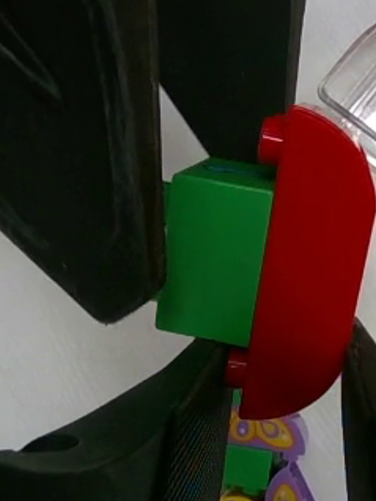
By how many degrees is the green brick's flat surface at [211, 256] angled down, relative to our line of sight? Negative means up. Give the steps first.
Normal (right, down, forward): (-0.27, 0.22, -0.94)
Result: 14
